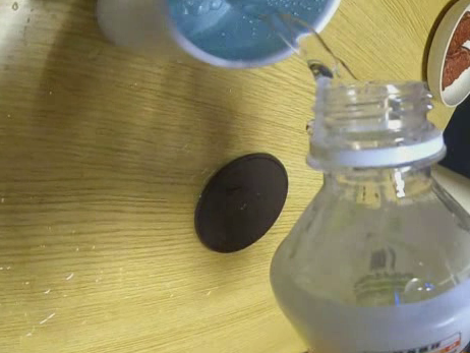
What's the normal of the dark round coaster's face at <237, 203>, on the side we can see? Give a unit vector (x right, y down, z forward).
(0.55, 0.47, -0.69)

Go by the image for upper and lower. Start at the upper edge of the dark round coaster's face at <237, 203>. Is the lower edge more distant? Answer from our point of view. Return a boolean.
True

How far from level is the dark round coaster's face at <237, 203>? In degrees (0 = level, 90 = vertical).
1°.

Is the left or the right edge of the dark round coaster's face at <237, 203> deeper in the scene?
Right.

